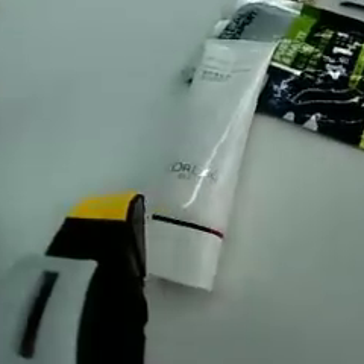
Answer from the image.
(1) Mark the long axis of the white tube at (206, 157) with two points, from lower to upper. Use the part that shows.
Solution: (178, 282) and (244, 32)
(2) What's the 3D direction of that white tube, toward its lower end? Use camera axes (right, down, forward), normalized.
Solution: [-0.28, 0.89, -0.36]
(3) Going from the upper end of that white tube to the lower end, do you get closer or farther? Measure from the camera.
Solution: Closer.
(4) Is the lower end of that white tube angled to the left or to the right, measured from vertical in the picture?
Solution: To the left.
